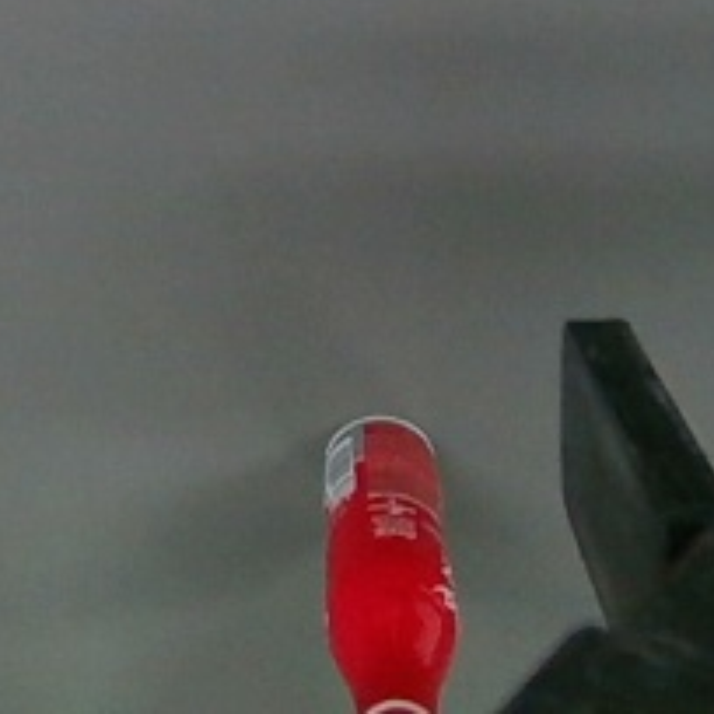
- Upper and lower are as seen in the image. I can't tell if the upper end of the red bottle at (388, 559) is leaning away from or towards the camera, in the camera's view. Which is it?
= Away from the camera
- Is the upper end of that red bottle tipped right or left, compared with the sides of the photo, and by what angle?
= 3 degrees left
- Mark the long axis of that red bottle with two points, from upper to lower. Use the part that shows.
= (381, 417) and (395, 712)
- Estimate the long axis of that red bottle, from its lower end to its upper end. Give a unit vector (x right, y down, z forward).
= (-0.01, -0.53, 0.85)
